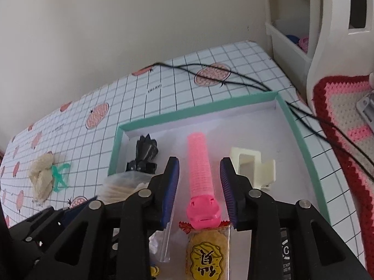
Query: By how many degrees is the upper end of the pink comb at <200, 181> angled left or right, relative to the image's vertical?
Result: 6° left
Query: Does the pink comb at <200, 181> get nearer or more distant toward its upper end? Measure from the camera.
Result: More distant
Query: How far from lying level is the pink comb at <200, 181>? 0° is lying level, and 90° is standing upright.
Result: 12°
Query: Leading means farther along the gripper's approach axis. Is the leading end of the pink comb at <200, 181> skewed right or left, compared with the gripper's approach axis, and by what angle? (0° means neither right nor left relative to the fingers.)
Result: 4° left
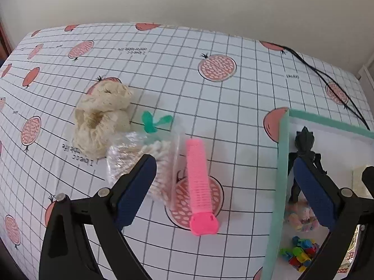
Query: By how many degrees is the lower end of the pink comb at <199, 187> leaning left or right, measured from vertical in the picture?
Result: 6° right
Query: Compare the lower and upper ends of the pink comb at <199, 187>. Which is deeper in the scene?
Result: Upper
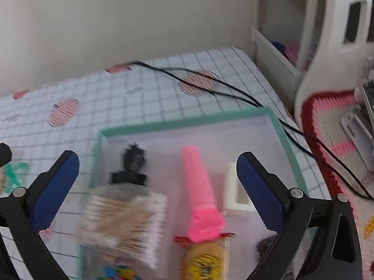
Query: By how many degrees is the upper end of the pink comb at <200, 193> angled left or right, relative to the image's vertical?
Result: 13° left
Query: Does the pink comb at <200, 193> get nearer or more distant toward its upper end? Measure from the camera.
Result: More distant
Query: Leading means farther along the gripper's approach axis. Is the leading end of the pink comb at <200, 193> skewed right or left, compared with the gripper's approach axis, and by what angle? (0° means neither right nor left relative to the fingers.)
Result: 2° left
